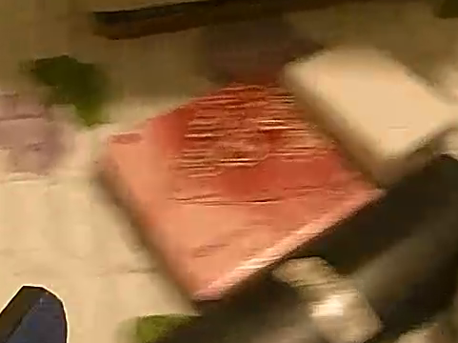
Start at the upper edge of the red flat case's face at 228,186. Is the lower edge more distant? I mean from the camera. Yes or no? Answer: No
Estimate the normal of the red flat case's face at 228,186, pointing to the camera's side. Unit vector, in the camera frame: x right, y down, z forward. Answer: [0.04, -0.56, -0.83]
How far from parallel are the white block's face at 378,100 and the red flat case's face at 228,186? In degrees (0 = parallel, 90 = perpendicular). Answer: 4°
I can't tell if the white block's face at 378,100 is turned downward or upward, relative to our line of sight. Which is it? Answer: Upward
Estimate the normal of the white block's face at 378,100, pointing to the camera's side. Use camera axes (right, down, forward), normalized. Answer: [-0.02, -0.58, -0.82]
